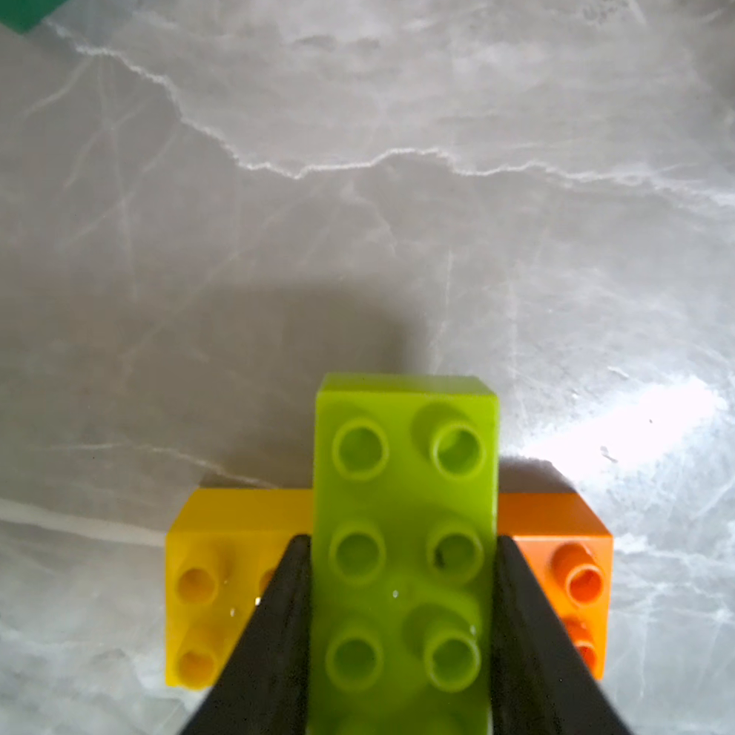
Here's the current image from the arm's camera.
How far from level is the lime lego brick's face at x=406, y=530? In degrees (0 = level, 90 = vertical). 7°
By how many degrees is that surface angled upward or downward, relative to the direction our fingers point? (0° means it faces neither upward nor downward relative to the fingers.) 29° up
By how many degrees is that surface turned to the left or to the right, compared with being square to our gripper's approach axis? 4° right
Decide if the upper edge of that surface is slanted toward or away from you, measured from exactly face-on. toward
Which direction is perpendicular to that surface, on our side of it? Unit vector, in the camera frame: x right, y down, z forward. x=-0.01, y=0.11, z=-0.99
